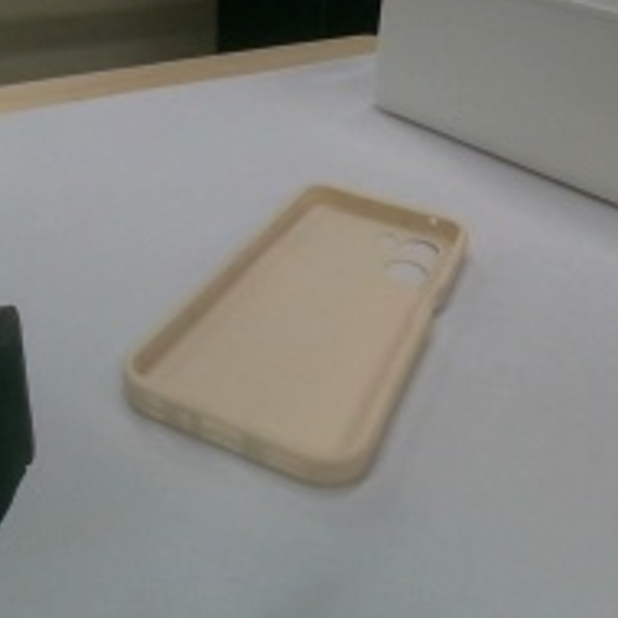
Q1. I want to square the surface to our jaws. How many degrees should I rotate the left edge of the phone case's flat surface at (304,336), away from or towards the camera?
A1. turn it away from the camera by 6 degrees

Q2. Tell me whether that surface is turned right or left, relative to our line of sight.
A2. right

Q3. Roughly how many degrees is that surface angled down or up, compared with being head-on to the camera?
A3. up by 52 degrees

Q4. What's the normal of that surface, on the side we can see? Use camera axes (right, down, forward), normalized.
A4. (0.14, -0.81, -0.58)

